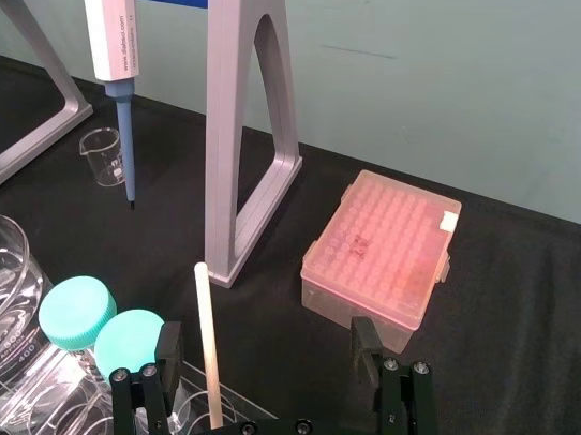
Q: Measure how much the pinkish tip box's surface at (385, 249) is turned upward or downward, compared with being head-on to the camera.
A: Up by 36°
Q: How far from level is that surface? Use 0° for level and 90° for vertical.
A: 2°
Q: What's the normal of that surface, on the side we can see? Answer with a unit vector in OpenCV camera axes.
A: x=0.01, y=-0.64, z=-0.77
